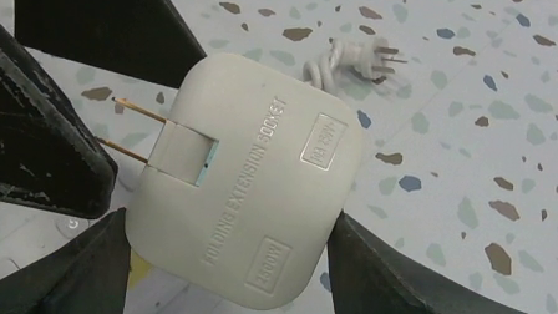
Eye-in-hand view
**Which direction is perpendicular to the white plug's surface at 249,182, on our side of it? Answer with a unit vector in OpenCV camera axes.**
[0.06, -0.08, -0.99]

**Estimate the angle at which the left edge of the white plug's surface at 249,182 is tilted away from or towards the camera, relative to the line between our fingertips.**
1° away from the camera

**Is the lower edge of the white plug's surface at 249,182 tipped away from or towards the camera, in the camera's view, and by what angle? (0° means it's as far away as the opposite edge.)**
2° towards the camera

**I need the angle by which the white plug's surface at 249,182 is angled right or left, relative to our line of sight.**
0°

